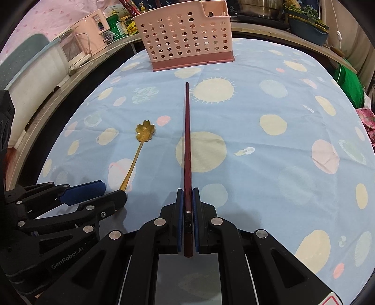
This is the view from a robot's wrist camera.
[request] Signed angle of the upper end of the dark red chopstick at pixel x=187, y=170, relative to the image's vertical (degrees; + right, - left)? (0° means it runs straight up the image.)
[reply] 0
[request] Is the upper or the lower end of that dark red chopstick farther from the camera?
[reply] upper
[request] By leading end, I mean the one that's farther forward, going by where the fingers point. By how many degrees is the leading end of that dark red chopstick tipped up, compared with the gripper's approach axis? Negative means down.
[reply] 39
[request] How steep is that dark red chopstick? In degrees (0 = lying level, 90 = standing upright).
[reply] 5 deg
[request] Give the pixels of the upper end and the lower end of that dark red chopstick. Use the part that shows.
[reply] x=187, y=82 and x=188, y=257
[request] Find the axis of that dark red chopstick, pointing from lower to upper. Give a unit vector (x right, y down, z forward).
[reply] x=0.00, y=-0.79, z=0.61
